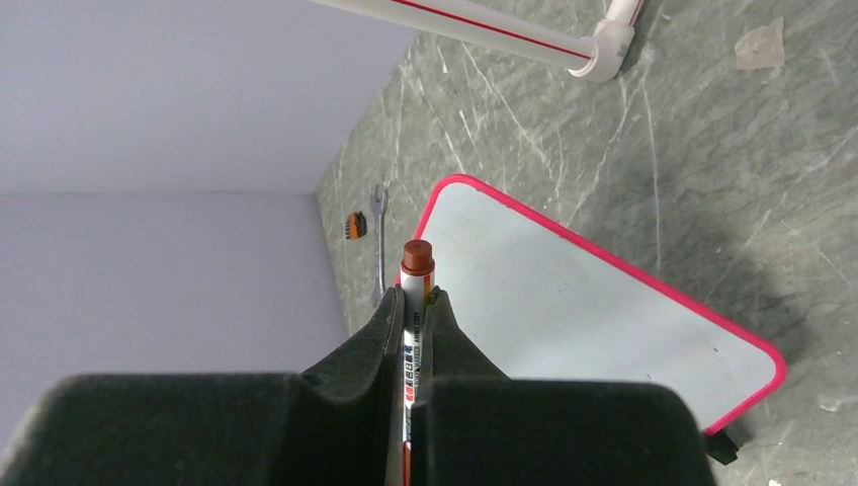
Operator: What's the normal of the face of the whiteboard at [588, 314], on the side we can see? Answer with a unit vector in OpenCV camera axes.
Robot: [-0.41, 0.43, -0.80]
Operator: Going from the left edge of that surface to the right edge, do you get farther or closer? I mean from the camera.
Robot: Closer
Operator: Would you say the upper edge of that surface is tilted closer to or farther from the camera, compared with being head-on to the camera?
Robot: Closer to the camera
